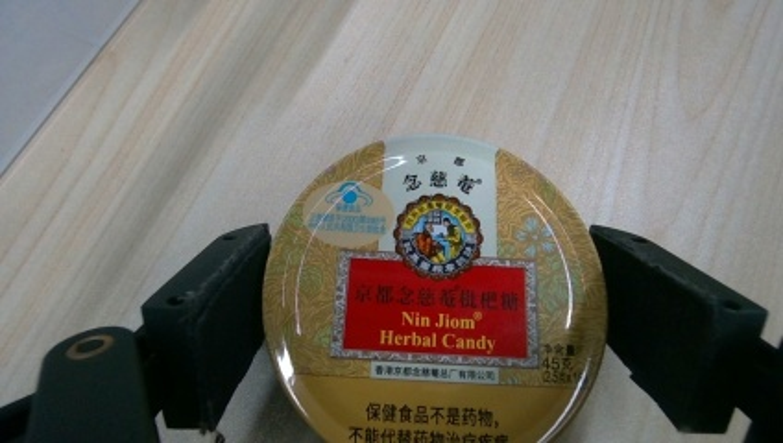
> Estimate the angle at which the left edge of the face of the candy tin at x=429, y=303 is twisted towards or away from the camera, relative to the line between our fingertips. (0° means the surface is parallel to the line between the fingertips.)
0 degrees.
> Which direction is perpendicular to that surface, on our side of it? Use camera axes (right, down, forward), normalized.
[0.00, -0.26, -0.97]
